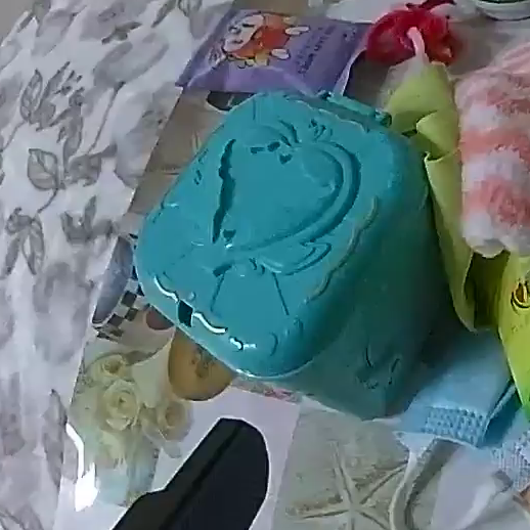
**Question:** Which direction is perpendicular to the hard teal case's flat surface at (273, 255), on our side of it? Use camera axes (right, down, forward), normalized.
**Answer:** [-0.47, -0.36, -0.81]

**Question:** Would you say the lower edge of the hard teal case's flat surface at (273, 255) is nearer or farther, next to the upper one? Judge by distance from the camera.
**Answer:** Nearer

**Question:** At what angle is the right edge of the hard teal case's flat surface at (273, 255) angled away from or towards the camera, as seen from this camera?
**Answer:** Towards the camera by 29°

